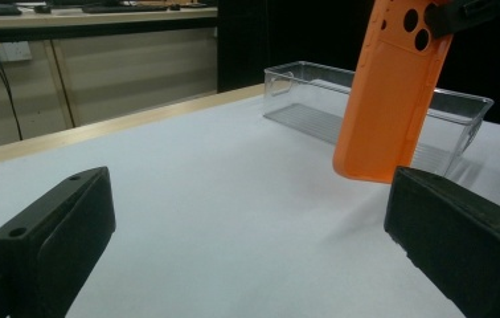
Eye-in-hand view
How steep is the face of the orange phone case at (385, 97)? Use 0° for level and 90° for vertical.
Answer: 75°
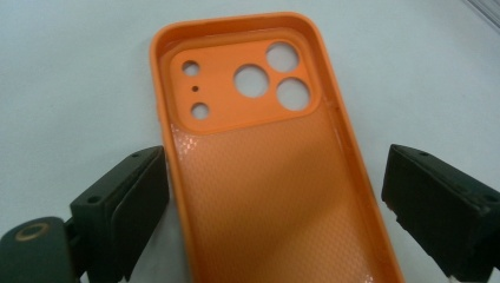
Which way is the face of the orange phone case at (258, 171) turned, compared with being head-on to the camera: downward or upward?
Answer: up
